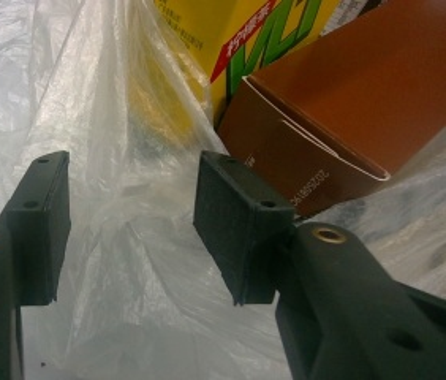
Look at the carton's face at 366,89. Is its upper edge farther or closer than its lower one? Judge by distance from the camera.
farther

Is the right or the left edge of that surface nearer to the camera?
left

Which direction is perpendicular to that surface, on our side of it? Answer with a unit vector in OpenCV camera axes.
(0.31, -0.55, -0.77)

